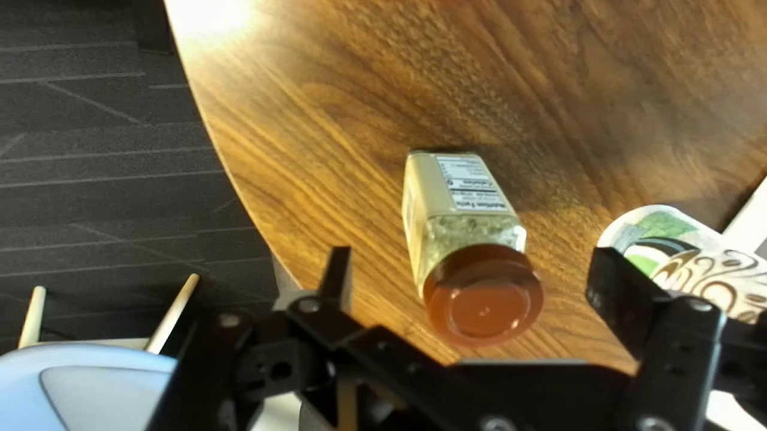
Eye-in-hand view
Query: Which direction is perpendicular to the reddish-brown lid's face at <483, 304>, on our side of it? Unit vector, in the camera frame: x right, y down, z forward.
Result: x=0.08, y=0.48, z=-0.87
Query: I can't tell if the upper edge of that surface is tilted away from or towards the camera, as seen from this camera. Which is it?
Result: Towards the camera
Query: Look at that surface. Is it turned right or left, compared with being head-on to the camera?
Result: Right
